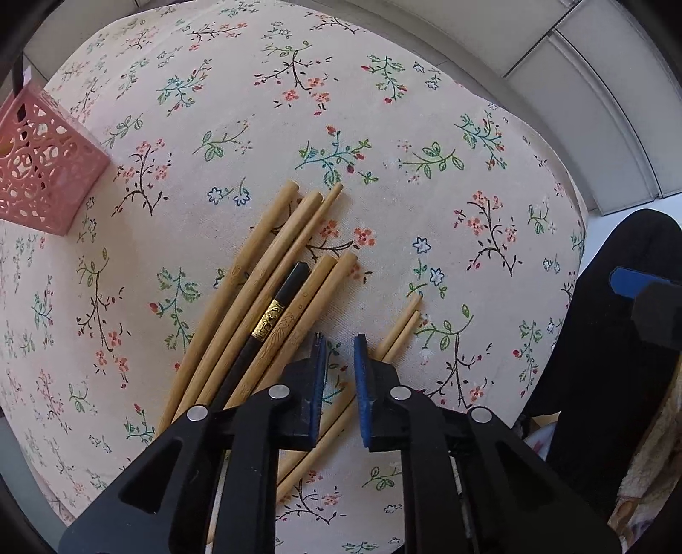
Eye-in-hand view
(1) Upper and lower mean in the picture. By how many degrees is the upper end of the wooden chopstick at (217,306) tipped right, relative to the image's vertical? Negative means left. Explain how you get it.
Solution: Ends: upper (294,182); lower (160,437)
Result: 28
